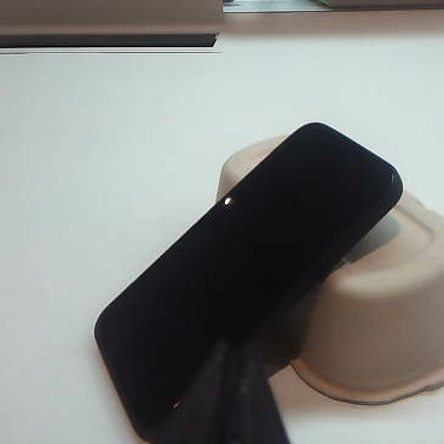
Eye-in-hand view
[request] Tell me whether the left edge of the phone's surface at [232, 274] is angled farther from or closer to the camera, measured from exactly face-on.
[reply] Farther from the camera
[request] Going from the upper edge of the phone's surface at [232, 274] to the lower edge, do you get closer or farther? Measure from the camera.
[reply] Closer
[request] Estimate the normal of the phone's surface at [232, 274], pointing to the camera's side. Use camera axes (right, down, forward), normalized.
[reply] (-0.39, -0.56, -0.73)
